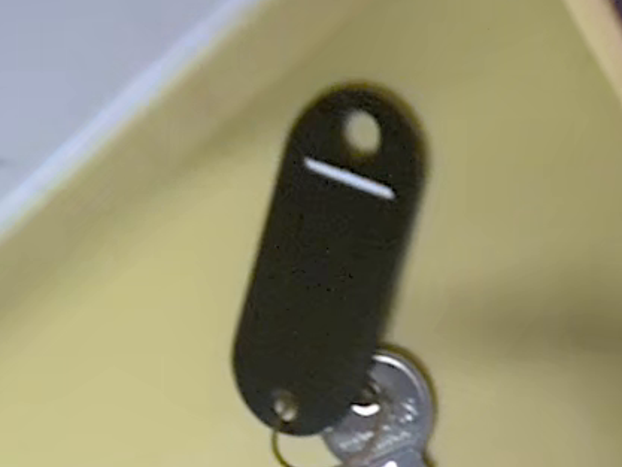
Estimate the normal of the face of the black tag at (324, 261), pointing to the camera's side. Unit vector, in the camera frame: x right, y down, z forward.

x=-0.35, y=-0.04, z=-0.94

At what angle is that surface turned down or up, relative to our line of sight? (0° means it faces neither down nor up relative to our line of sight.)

up by 1 deg

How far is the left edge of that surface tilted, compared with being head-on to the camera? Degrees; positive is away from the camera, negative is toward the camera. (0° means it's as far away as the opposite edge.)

20

